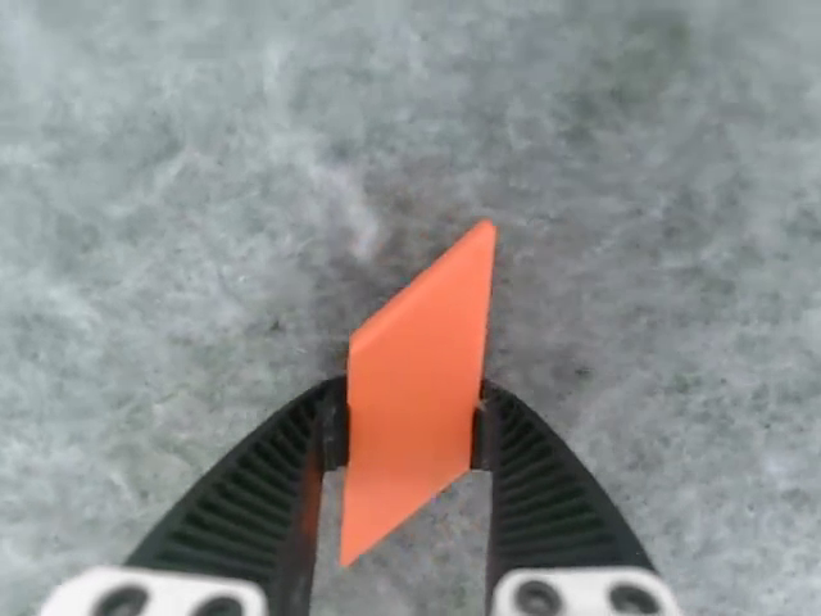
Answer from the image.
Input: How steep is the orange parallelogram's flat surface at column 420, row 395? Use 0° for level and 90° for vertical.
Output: 3 degrees
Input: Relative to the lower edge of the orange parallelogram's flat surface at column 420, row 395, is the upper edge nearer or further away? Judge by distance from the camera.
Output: Nearer
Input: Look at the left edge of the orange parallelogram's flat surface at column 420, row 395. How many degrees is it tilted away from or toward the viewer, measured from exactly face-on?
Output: 2 degrees toward the viewer
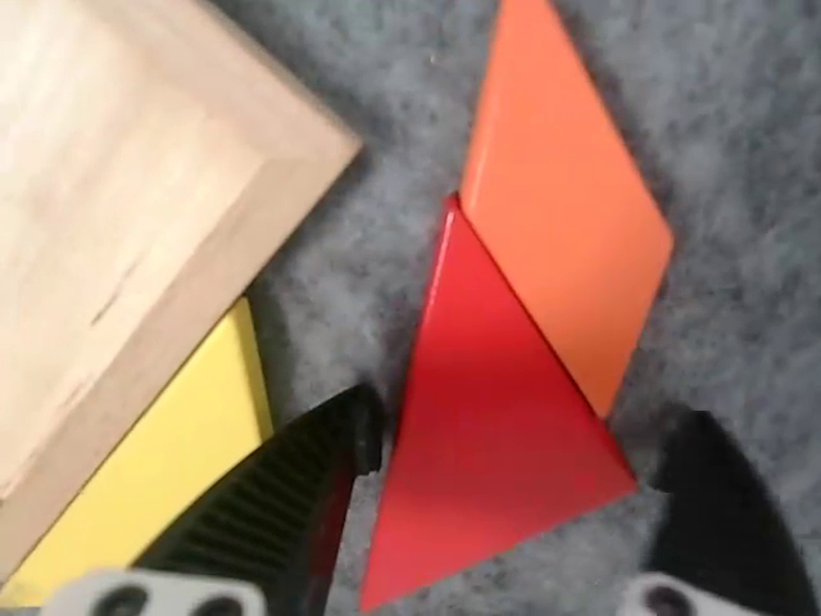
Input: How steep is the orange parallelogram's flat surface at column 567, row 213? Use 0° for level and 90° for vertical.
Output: 2 degrees
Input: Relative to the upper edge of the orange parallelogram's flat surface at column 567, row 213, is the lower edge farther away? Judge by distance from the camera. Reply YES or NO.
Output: YES
